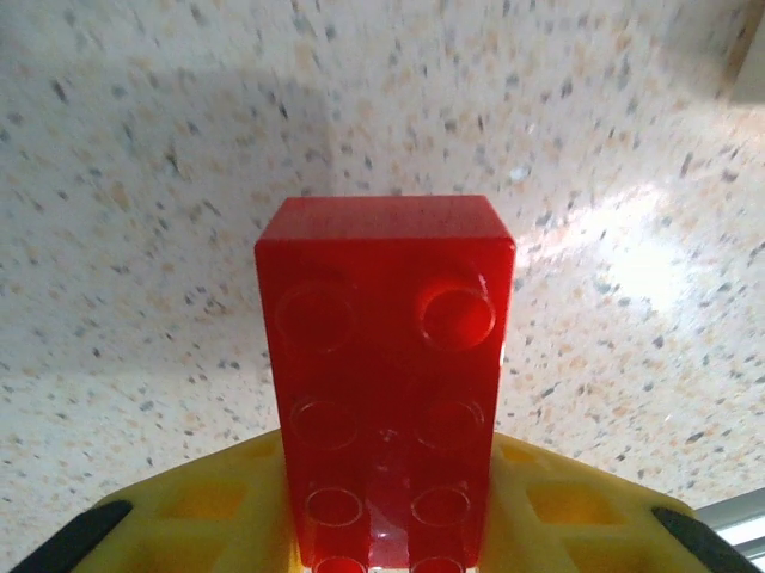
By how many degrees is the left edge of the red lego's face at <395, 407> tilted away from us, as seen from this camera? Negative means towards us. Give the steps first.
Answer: Normal (right, down, forward): x=-0.01, y=0.43, z=-0.90
Result: -1
